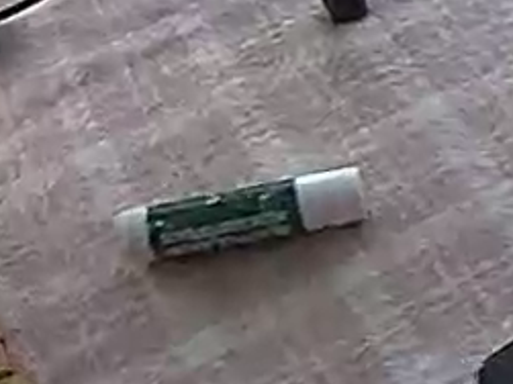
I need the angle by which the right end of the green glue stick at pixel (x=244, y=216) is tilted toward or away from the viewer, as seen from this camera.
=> Toward by 5 degrees.
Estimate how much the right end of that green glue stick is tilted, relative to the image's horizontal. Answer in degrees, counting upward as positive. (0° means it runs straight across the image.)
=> 11
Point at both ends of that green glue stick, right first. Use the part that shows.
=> (x=363, y=194) and (x=125, y=239)
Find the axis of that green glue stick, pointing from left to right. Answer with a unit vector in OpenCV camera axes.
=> [0.98, -0.18, -0.08]
